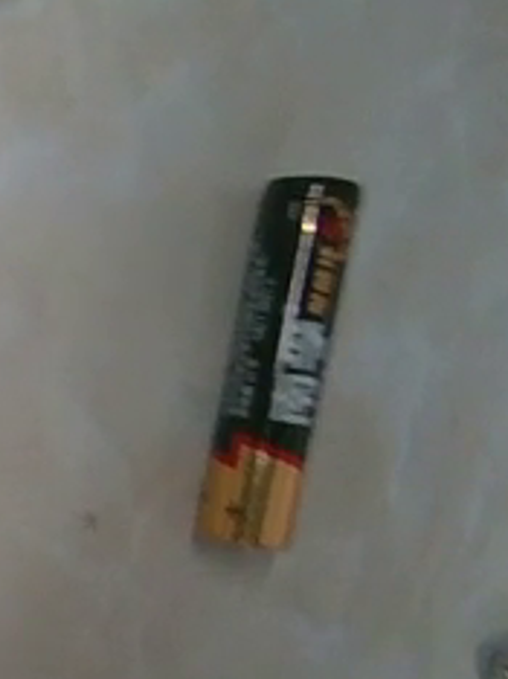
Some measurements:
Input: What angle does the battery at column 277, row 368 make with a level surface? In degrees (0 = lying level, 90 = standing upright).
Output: 1 degree
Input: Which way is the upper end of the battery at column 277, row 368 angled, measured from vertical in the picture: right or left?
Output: right
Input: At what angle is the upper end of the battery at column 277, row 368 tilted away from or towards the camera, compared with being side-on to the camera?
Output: 5 degrees away
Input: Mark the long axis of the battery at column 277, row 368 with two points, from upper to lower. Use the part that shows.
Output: column 309, row 177 and column 246, row 547
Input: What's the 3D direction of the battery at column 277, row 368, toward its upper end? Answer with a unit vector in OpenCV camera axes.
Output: [0.11, -0.99, 0.10]
